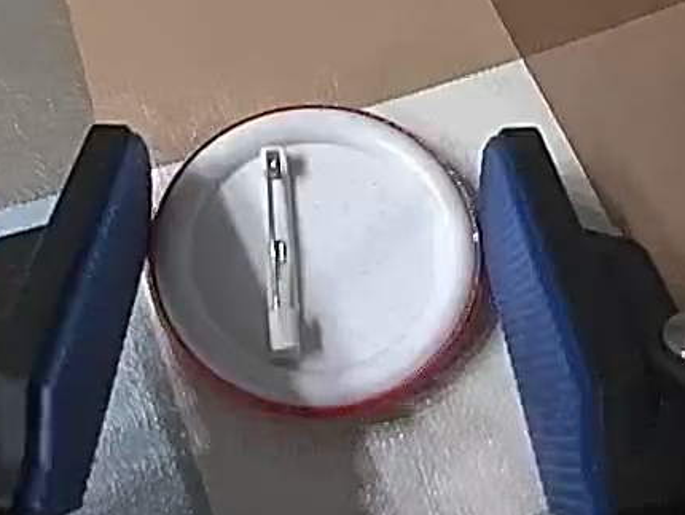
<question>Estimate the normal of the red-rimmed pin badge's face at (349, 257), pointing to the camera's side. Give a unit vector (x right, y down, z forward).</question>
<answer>[0.05, -0.27, -0.96]</answer>
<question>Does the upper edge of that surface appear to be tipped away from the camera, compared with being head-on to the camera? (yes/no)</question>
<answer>Yes.</answer>
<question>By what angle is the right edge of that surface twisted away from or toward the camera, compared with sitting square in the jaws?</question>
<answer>1 degree away from the camera.</answer>
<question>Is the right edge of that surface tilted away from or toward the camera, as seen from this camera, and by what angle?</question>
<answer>4 degrees away from the camera.</answer>
